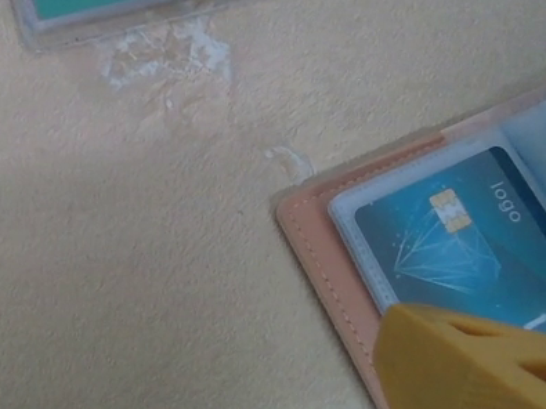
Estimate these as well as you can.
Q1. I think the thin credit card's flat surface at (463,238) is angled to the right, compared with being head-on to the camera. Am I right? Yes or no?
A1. yes

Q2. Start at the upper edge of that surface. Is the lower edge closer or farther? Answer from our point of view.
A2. closer

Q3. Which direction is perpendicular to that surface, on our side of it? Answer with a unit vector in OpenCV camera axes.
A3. (0.33, -0.19, -0.93)

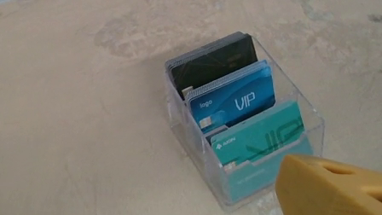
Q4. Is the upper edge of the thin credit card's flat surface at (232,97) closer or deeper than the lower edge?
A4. closer

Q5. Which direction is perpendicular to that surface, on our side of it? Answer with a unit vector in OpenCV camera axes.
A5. (0.49, 0.34, -0.80)

